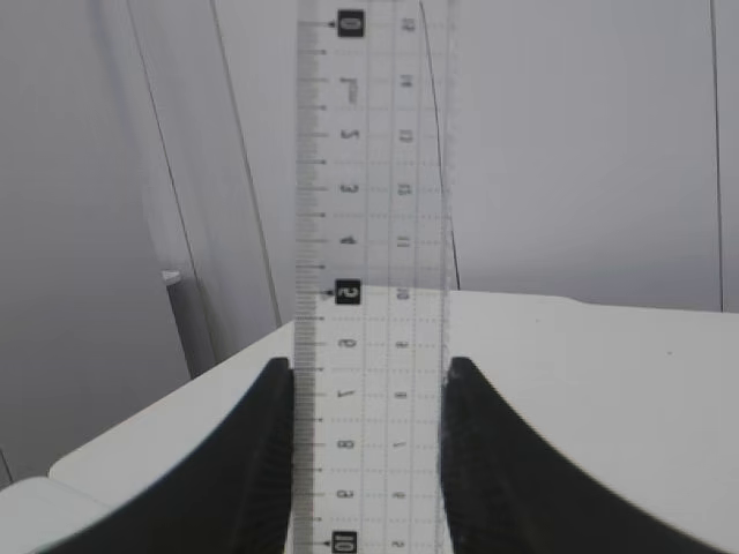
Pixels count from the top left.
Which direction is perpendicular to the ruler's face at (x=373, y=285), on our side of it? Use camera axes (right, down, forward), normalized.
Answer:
(0.03, 0.07, -1.00)
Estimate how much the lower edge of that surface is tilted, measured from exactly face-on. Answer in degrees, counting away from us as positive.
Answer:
5
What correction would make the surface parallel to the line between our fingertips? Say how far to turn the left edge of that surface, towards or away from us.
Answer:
Turn it 1° away from us
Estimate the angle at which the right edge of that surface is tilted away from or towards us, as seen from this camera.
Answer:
2° away
